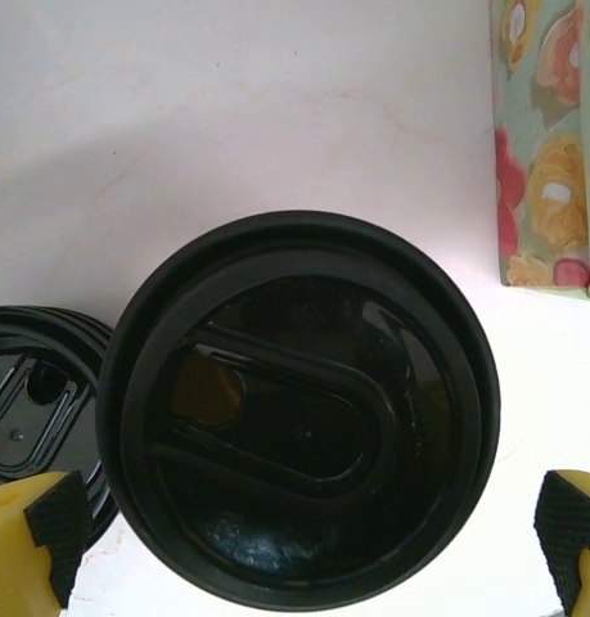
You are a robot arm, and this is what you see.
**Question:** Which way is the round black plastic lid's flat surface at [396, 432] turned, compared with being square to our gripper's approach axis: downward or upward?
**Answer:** upward

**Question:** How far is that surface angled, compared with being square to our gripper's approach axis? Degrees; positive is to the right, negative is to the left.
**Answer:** 6

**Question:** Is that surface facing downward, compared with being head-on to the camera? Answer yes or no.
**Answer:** yes

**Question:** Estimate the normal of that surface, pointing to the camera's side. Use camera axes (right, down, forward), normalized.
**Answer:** x=0.07, y=0.09, z=-0.99

